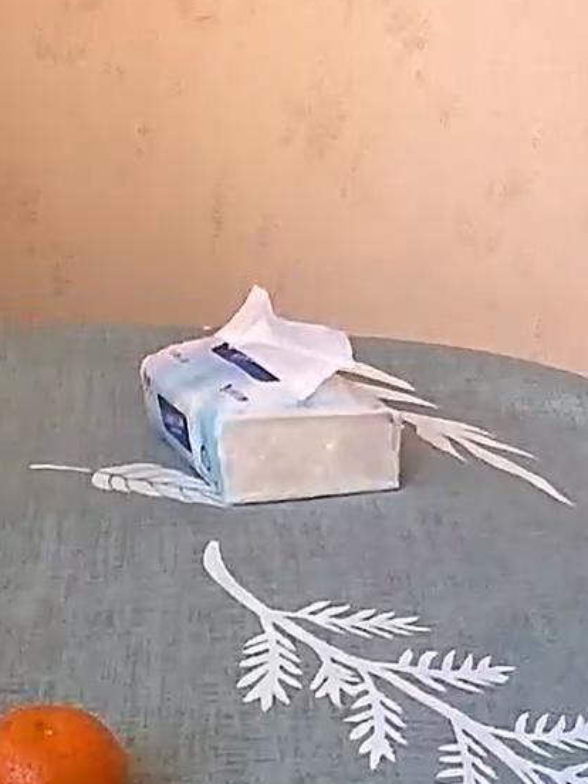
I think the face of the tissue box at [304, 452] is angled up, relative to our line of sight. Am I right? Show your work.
Normal (right, down, forward): x=0.38, y=0.20, z=-0.90
Result: No
